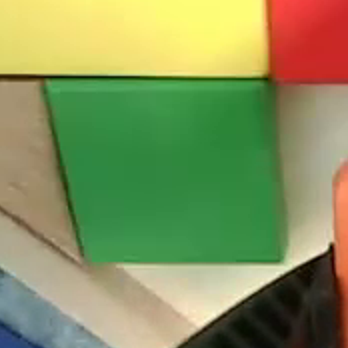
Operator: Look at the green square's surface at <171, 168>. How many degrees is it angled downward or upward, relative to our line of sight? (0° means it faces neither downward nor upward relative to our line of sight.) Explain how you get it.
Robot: Normal (right, down, forward): x=-0.25, y=0.46, z=-0.85
Result: 28° downward
